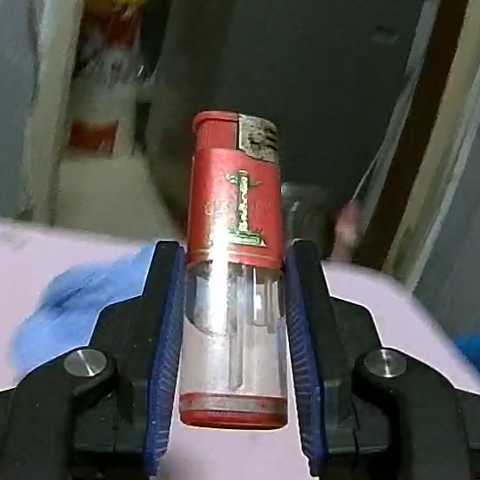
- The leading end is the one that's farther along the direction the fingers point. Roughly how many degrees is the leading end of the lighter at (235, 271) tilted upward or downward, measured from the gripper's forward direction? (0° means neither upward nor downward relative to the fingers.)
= Up by 36 degrees
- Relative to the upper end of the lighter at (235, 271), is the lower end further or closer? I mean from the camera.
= Closer
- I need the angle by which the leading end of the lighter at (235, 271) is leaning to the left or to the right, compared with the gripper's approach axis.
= Right by 2 degrees
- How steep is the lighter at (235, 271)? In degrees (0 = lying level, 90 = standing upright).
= 35 degrees
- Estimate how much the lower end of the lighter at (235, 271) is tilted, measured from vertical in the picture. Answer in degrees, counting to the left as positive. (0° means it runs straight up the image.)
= 2
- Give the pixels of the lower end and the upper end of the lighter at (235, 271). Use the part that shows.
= (230, 431) and (239, 110)
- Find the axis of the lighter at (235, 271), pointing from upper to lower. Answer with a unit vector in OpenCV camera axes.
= [-0.02, 0.90, -0.45]
